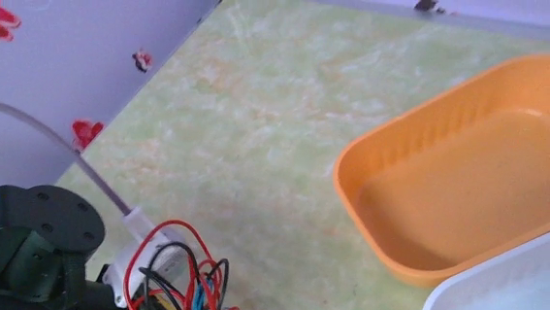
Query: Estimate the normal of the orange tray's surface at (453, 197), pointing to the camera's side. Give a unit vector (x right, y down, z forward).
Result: [-0.27, -0.59, -0.76]
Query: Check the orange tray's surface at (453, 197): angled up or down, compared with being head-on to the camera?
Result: up
